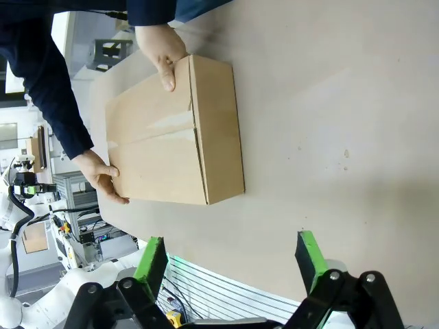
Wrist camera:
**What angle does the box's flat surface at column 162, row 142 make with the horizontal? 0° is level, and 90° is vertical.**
1°

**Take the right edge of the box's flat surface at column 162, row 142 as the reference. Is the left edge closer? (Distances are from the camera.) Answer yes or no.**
No

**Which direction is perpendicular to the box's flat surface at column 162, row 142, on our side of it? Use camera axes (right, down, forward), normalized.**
[-0.66, 0.13, -0.74]

